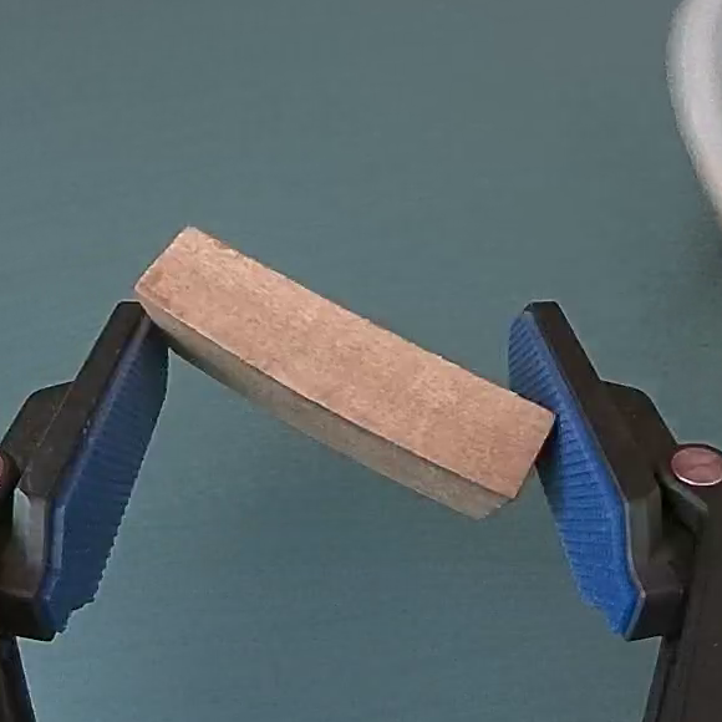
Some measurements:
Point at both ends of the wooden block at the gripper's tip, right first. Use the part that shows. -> [525, 480] and [151, 261]
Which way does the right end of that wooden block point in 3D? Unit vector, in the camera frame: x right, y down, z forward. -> [0.85, 0.50, -0.15]
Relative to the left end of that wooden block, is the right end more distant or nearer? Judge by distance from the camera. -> nearer
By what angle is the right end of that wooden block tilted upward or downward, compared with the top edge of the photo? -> down by 30°
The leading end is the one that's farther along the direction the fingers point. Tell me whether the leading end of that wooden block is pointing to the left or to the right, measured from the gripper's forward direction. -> left
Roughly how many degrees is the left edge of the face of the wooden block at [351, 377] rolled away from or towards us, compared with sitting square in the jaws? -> away by 2°
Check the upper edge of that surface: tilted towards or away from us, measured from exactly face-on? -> away
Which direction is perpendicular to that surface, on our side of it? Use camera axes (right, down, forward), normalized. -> [0.00, -0.31, -0.95]
